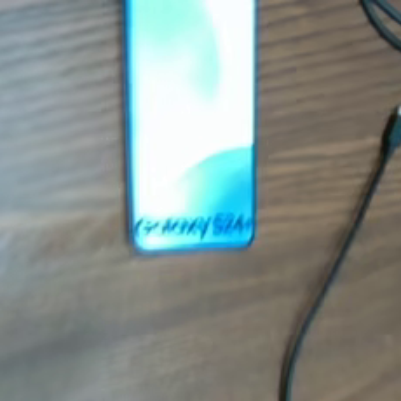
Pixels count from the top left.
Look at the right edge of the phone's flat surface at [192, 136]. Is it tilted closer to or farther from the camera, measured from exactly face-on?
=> Farther
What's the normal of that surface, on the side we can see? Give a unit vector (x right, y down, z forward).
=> (0.43, -0.02, -0.90)
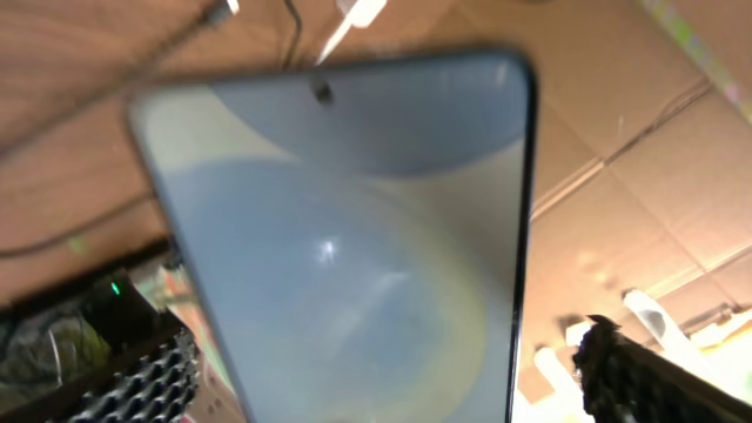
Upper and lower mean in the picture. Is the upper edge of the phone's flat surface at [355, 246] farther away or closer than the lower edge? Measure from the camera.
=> Closer
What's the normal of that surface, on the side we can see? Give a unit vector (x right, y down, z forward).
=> (-0.04, 0.46, -0.89)
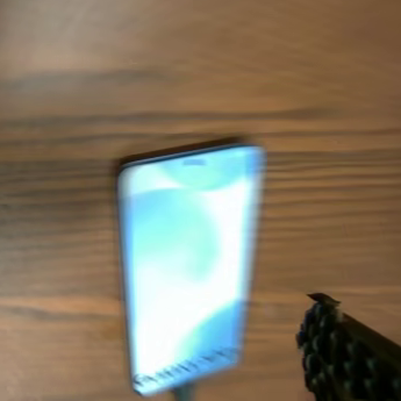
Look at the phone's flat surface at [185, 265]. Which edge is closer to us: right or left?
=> Left
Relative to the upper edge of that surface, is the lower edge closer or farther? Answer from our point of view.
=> Farther
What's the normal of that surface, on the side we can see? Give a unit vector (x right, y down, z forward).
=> (0.47, 0.42, -0.78)
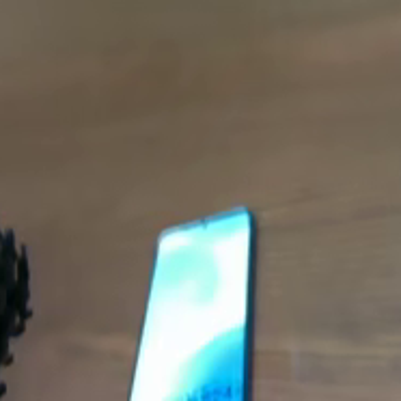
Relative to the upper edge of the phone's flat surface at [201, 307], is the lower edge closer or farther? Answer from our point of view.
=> Closer
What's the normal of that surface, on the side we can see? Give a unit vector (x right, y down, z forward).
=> (-0.42, -0.68, -0.61)
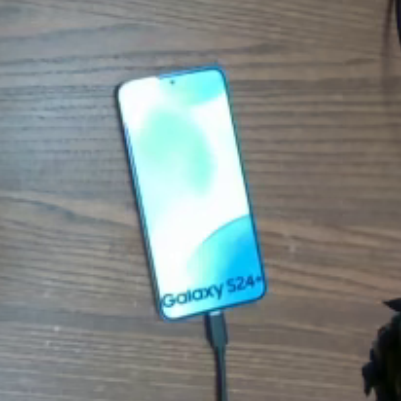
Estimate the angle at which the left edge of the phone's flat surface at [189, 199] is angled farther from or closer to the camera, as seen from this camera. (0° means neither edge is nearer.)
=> 21 degrees closer
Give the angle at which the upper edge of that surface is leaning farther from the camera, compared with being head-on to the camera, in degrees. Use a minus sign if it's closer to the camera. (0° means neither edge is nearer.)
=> -4
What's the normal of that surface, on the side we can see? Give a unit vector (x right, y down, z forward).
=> (0.37, 0.07, -0.93)
